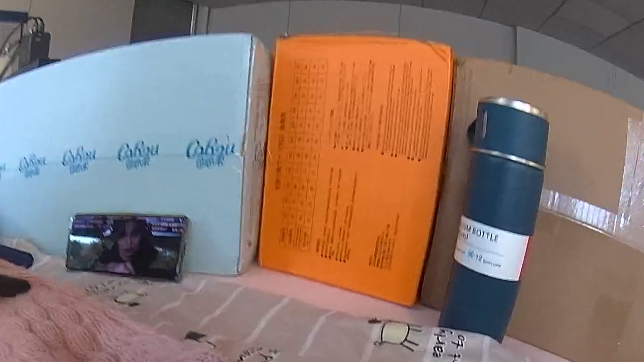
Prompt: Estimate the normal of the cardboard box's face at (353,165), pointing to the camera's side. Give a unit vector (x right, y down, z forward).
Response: (-0.40, 0.02, -0.91)

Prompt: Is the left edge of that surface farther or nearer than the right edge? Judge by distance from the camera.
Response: Farther

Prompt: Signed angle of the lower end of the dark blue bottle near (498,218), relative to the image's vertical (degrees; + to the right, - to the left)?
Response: -11

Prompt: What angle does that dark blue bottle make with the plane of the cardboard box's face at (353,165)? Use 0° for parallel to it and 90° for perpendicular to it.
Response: 1 degree

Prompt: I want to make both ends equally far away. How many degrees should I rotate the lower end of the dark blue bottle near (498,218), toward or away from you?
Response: Turn it toward me by 6 degrees

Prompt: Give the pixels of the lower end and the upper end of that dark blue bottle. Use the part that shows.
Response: (468,335) and (514,99)

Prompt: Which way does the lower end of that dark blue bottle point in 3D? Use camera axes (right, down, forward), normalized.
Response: (-0.10, 0.99, 0.08)

